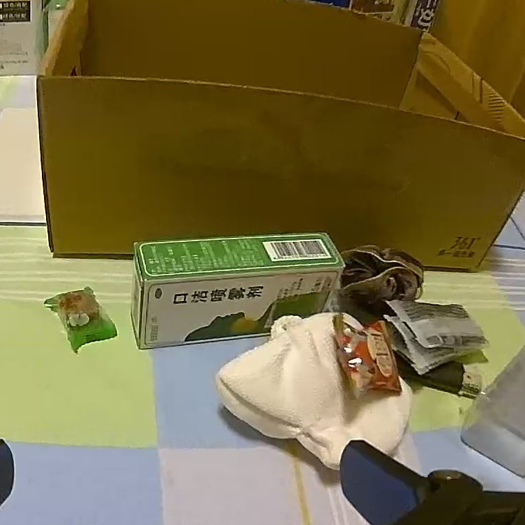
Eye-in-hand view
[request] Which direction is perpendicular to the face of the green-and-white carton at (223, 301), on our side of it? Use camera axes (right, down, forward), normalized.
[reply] x=0.32, y=0.66, z=-0.68
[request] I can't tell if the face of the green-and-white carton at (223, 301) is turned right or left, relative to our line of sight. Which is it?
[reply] Right
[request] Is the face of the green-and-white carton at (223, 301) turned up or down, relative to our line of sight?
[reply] Down
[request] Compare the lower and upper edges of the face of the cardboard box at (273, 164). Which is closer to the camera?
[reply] Upper
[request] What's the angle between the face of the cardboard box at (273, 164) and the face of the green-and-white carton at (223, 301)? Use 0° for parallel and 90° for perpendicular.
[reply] 9°
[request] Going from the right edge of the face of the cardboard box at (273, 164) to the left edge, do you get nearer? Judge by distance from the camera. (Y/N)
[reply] Y
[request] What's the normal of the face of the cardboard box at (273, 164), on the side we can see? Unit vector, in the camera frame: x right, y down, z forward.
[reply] x=0.18, y=0.71, z=-0.68
